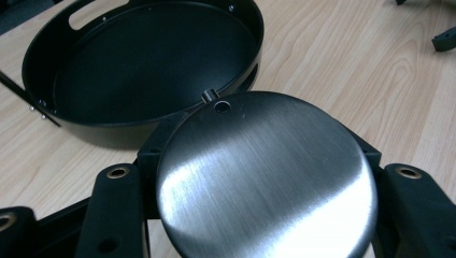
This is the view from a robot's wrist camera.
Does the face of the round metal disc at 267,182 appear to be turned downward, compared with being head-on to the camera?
No
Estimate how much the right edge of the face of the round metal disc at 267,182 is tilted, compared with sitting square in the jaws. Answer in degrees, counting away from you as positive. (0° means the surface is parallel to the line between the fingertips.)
-3
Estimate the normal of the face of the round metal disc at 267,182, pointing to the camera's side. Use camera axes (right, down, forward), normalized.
[-0.06, -0.58, -0.81]
